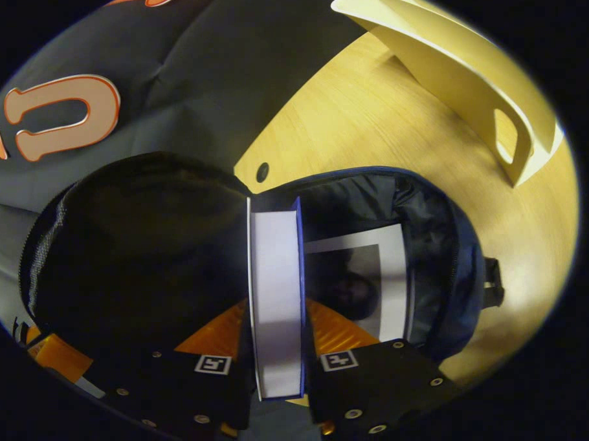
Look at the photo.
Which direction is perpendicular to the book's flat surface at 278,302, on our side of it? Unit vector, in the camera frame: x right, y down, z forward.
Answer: x=0.11, y=-0.31, z=-0.94
